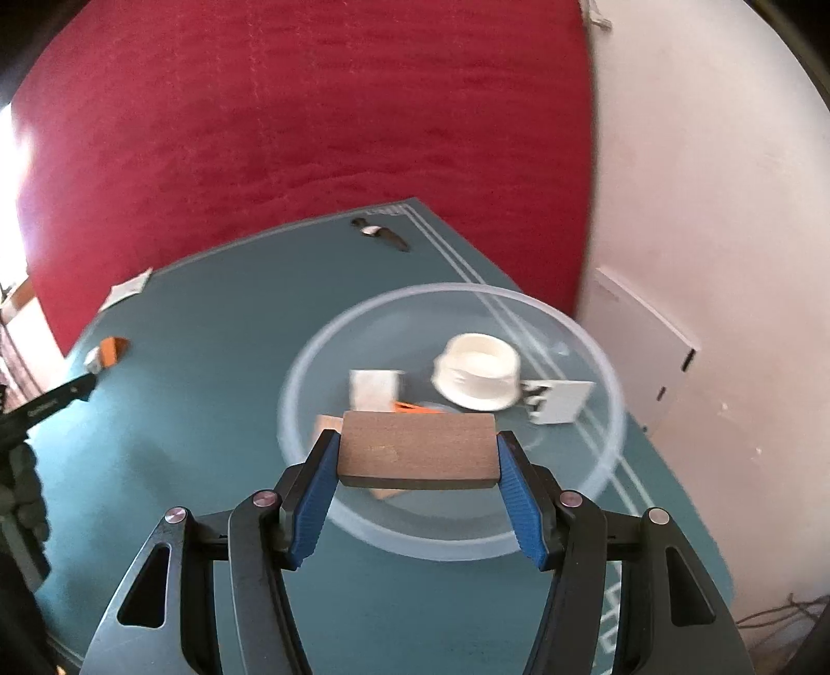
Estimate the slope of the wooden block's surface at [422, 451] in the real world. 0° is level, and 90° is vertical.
11°
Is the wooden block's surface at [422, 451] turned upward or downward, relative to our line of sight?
Up
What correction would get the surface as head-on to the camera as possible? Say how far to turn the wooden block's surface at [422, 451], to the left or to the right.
Turn it left by 1°
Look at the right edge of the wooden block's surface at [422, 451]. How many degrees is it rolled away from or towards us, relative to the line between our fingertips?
0°
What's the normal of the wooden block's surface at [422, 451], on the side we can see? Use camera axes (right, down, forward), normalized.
(0.00, -0.66, -0.76)
